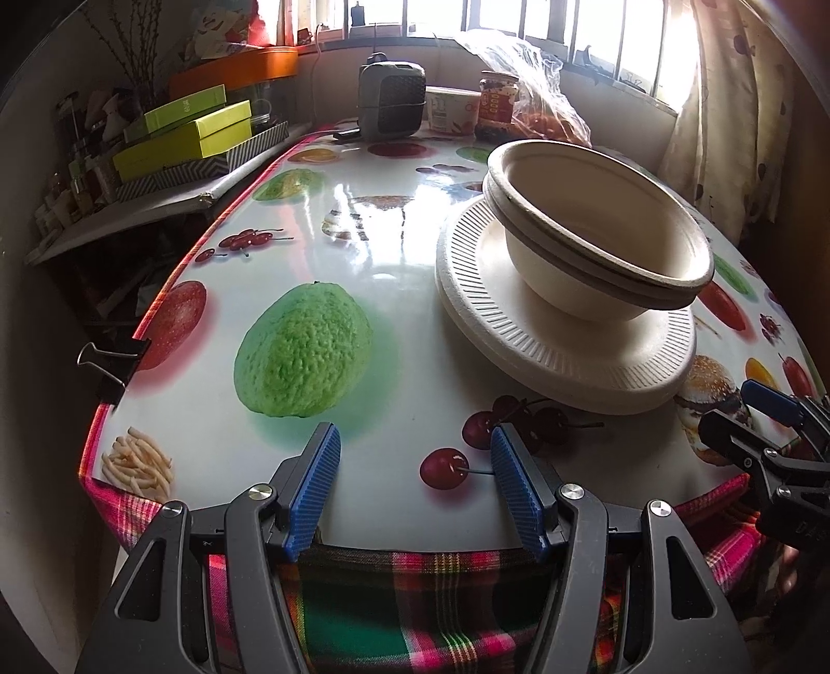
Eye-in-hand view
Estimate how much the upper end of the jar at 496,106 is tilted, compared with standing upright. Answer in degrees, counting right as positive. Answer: 1
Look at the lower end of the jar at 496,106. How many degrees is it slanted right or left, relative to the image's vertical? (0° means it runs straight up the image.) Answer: 8 degrees left
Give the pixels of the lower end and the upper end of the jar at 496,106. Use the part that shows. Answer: 491,142 and 501,72
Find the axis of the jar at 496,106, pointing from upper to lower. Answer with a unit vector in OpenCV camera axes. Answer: (-0.05, 0.67, 0.74)
